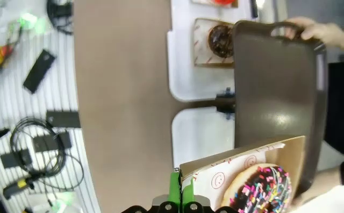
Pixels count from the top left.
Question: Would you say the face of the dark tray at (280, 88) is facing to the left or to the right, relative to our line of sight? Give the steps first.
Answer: Normal (right, down, forward): [0.24, 0.11, -0.96]
Result: right

